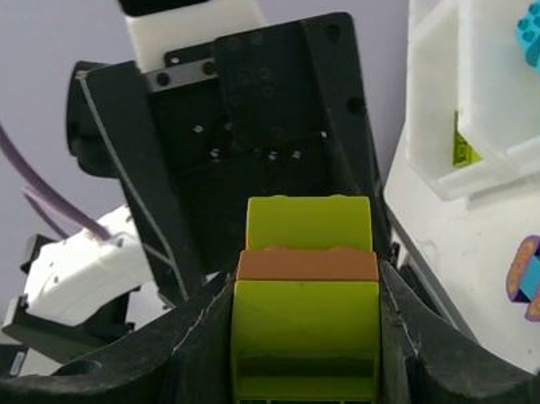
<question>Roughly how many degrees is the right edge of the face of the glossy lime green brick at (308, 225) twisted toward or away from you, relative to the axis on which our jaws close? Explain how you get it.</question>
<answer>Normal (right, down, forward): x=-0.07, y=-0.40, z=-0.91
Line between the fingertips: x=0.99, y=0.00, z=-0.13
Result: 2° away from me</answer>
